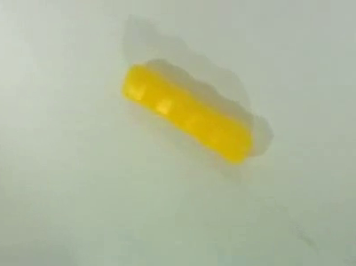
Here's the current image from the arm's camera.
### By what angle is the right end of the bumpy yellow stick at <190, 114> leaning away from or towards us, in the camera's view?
towards by 4°

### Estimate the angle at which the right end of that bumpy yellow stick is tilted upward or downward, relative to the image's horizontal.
down by 33°

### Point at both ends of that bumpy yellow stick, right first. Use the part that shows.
<249, 152> and <127, 73>

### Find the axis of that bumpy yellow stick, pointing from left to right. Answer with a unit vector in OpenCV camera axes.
(0.85, 0.52, -0.07)

